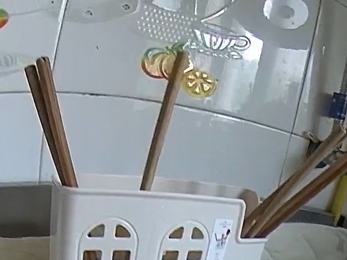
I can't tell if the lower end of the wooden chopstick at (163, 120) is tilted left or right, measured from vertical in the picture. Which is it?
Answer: Left.
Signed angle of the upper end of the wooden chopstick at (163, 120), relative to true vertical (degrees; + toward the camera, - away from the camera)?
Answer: 14
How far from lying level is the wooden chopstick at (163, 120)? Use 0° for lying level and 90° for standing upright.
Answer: 75°.
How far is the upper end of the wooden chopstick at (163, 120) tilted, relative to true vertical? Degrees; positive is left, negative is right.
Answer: -5
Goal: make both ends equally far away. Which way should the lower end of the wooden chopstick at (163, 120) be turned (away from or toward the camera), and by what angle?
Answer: Turn it 14° toward the camera.
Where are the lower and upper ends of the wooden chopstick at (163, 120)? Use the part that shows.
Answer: (144, 190) and (184, 51)
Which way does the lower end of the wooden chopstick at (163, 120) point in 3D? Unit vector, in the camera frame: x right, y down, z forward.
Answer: (-0.25, 0.93, 0.25)
